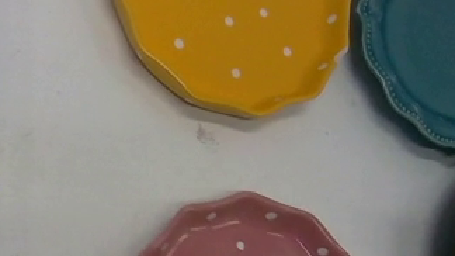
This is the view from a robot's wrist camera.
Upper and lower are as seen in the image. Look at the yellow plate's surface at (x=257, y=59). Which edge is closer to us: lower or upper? the lower edge
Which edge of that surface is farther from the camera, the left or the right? the right edge
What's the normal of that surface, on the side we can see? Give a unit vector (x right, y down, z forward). x=0.47, y=-0.43, z=-0.77
